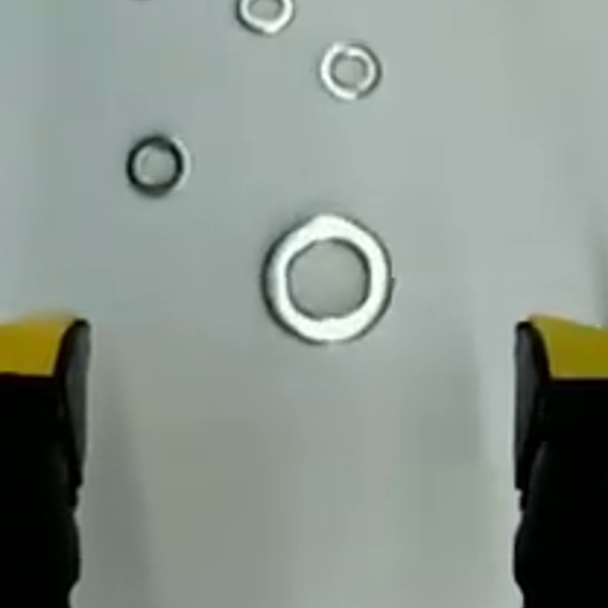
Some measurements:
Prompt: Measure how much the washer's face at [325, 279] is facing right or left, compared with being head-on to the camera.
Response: right by 4°

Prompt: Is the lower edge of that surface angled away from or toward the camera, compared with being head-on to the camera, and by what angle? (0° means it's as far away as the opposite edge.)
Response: toward the camera by 8°

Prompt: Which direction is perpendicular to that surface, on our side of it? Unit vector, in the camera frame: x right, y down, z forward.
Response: x=0.03, y=-0.10, z=-0.99

